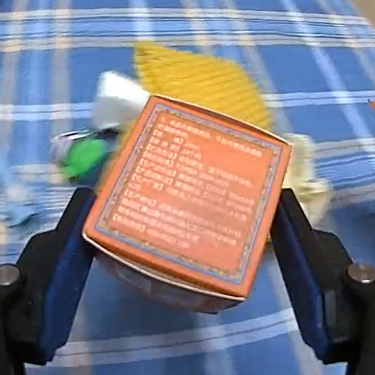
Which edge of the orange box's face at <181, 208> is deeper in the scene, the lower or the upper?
Upper
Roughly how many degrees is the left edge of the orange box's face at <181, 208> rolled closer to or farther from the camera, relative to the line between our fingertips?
5 degrees closer
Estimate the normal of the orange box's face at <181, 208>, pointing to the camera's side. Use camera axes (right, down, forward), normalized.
[0.10, -0.38, -0.92]
